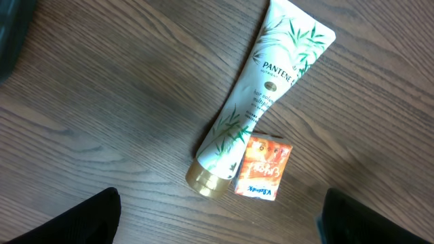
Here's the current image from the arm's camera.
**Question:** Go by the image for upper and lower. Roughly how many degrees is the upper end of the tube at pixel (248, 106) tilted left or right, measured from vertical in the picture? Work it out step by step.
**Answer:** Ends: upper (305, 10); lower (197, 191)
Result: Right by 31 deg.

